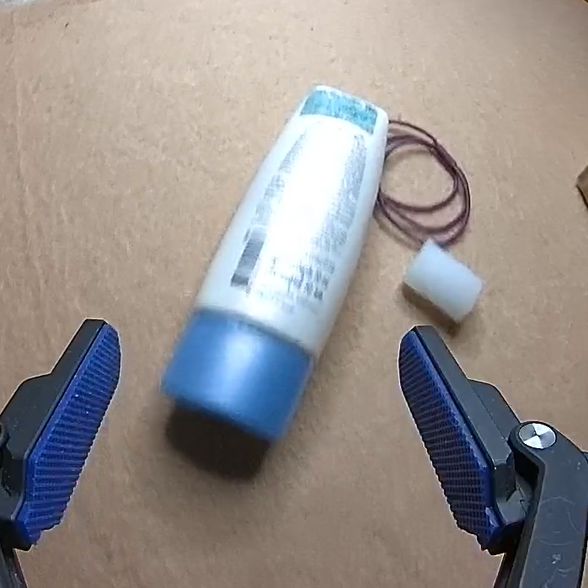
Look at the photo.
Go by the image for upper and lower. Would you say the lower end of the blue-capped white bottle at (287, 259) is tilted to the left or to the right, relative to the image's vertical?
to the left
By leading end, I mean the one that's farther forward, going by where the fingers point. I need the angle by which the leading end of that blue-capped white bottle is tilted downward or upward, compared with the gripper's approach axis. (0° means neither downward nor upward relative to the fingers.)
41 degrees upward
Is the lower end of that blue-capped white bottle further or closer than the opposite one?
closer
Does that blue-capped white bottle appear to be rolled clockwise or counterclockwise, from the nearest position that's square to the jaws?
clockwise
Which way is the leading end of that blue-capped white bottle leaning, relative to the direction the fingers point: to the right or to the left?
to the right
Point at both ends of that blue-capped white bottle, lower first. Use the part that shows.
(213, 418) and (356, 97)
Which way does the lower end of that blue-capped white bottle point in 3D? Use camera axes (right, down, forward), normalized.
(-0.36, 0.85, -0.39)
